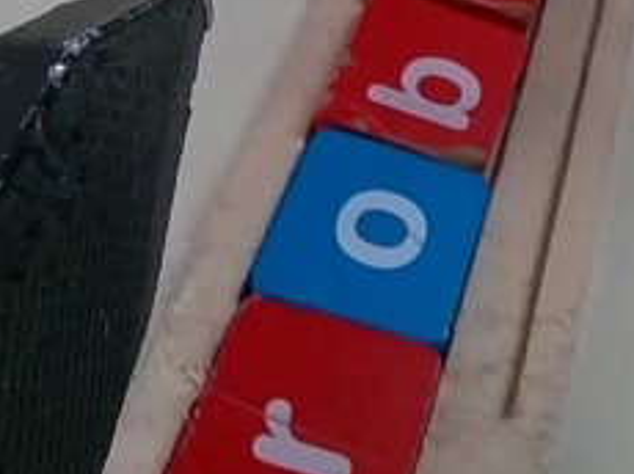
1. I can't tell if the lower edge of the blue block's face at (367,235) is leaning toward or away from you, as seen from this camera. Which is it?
Toward me.
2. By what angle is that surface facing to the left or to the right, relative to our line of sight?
To the right by 5 degrees.
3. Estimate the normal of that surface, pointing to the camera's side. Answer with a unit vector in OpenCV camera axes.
x=0.04, y=-0.51, z=-0.86
